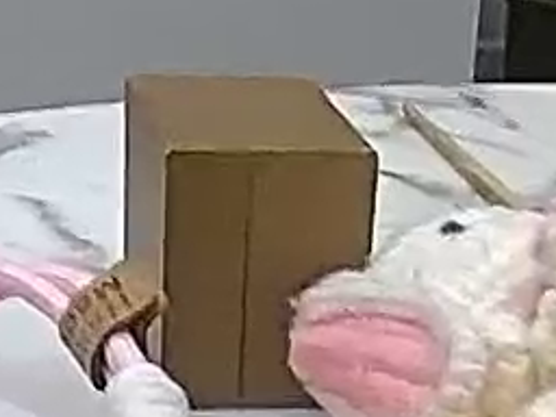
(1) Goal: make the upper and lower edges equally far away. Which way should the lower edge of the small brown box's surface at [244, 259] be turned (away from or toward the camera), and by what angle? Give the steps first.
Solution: Normal (right, down, forward): (0.23, 0.29, -0.93)
Result: Turn it 19° toward the camera
